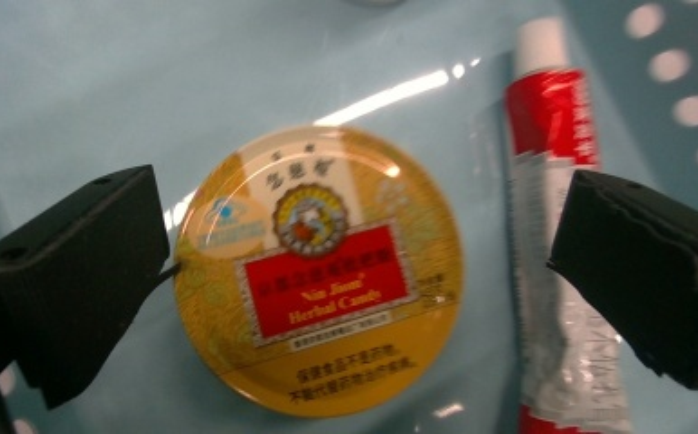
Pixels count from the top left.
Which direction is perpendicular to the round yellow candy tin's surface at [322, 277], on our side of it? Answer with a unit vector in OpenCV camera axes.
x=0.13, y=-0.08, z=-0.99
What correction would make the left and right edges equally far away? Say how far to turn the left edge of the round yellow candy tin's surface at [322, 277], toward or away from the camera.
turn it away from the camera by 4 degrees
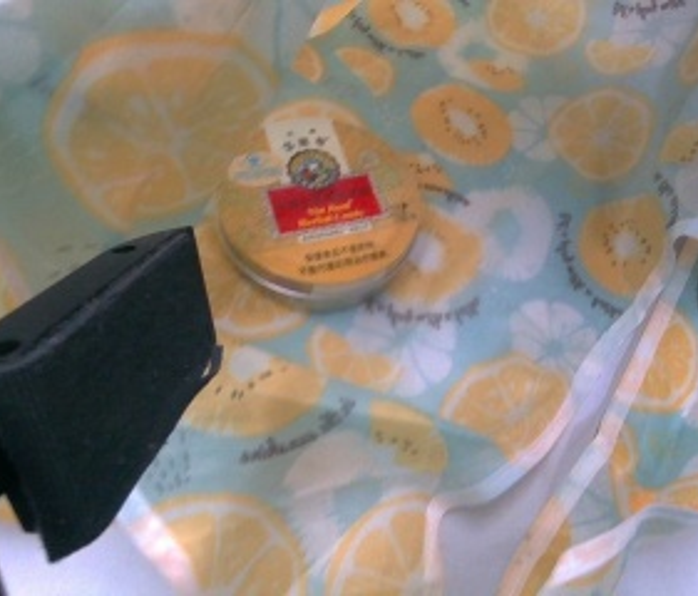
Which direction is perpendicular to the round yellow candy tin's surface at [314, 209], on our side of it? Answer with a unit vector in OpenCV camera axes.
x=0.09, y=-0.43, z=-0.90
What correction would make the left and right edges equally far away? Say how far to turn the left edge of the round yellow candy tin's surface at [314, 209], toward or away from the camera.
turn it away from the camera by 3 degrees
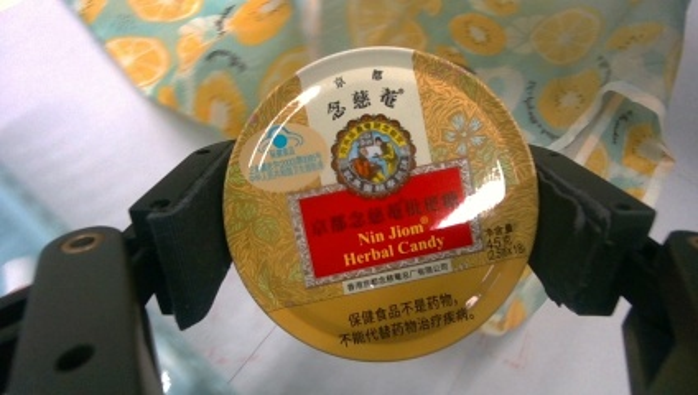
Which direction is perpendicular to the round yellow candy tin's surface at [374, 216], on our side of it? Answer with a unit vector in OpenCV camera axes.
x=0.01, y=0.07, z=-1.00
